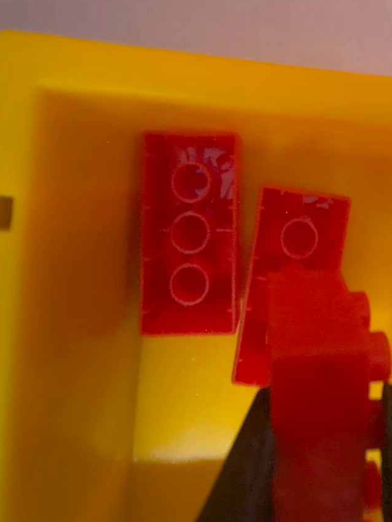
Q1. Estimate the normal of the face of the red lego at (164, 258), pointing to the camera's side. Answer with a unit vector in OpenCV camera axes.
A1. [-0.21, 0.21, -0.96]

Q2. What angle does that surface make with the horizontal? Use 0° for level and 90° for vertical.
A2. 2°.

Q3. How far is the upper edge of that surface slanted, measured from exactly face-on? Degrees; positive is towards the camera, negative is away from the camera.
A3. 12

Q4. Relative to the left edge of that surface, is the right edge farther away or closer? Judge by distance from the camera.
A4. Closer.

